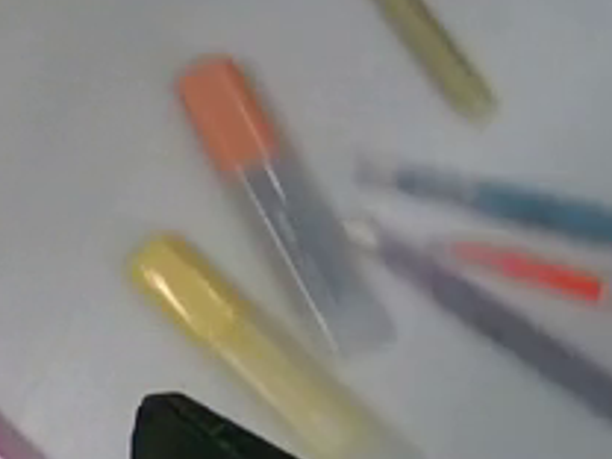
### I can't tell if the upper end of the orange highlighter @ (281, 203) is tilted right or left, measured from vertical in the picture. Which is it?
Left

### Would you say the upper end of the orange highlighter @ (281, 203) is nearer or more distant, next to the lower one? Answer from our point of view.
More distant

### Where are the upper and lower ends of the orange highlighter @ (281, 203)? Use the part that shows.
(197, 61) and (368, 350)

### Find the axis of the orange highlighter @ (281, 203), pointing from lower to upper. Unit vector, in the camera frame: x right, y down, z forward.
[-0.48, -0.87, 0.12]

